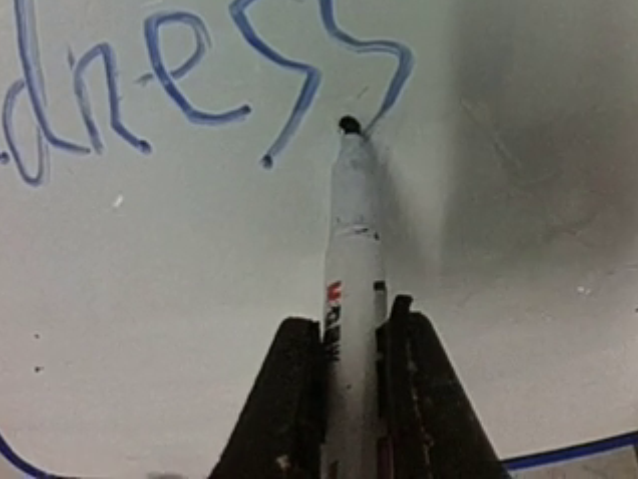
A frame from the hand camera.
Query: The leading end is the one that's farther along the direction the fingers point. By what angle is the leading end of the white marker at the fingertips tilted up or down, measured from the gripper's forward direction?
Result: Down by 13°.
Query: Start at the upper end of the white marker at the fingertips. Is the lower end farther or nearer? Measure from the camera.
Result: Nearer.
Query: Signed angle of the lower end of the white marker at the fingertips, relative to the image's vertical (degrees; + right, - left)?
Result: 0
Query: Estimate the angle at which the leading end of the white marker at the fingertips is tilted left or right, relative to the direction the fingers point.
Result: Right by 1°.
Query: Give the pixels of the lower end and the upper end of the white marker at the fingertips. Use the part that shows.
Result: (352, 478) and (355, 117)
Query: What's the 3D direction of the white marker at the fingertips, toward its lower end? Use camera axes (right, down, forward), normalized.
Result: x=-0.05, y=0.55, z=-0.84
